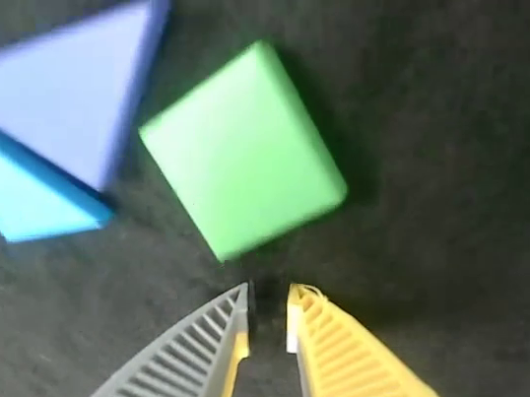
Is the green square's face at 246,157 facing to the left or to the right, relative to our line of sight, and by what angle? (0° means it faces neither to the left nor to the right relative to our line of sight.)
21 degrees to the left

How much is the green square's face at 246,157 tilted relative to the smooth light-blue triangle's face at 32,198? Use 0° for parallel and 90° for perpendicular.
2 degrees

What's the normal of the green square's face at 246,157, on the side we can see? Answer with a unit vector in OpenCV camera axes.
(-0.31, 0.31, -0.90)

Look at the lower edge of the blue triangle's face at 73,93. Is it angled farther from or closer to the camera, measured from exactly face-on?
farther from the camera

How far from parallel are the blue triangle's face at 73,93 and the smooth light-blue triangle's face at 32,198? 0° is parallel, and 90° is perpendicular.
1 degree

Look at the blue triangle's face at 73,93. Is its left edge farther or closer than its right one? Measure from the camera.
farther

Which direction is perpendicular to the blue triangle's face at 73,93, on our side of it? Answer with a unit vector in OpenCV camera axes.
(-0.33, 0.31, -0.89)

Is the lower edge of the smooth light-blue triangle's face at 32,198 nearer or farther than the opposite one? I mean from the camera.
farther

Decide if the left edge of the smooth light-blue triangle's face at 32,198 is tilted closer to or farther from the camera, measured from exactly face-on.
farther from the camera

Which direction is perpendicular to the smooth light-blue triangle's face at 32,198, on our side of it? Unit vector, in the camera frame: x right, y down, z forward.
(-0.34, 0.32, -0.89)

